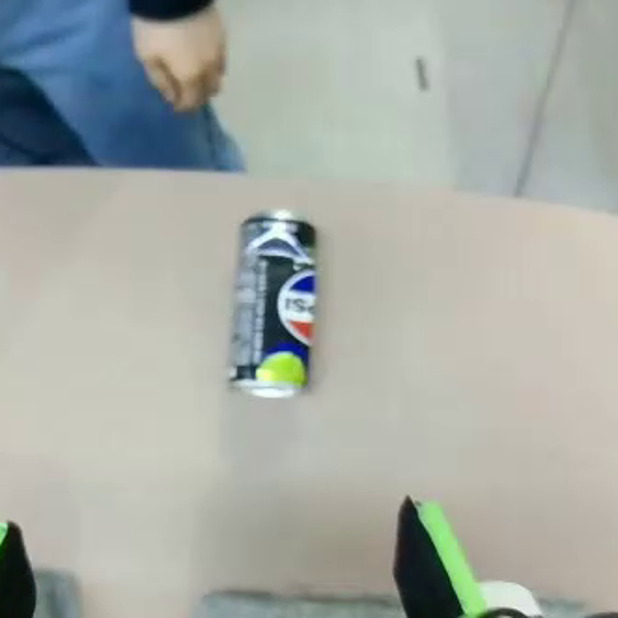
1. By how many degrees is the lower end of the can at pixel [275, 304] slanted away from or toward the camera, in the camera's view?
15° toward
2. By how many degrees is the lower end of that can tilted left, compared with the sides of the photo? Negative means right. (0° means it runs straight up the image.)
4
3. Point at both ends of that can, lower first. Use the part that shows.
[268, 396] and [281, 211]
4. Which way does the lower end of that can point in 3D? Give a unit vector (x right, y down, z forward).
(-0.06, 0.97, -0.24)
